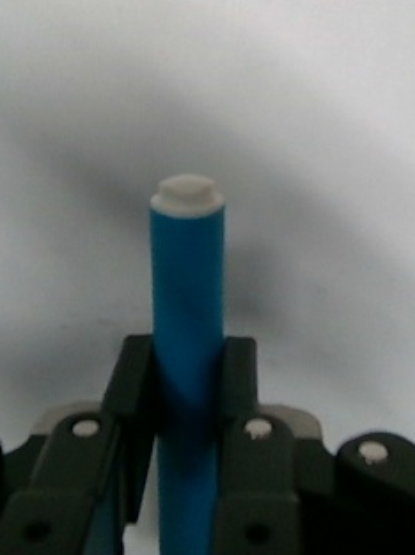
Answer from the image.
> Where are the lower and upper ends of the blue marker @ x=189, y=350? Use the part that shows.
x=189, y=554 and x=188, y=174
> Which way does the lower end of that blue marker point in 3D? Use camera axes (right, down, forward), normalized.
x=0.00, y=0.93, z=0.37
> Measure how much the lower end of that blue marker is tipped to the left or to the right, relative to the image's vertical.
0 degrees
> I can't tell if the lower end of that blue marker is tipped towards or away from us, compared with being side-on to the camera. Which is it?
away from us
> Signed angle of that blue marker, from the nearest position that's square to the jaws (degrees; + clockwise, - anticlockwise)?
1
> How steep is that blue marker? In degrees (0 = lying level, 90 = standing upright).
3 degrees
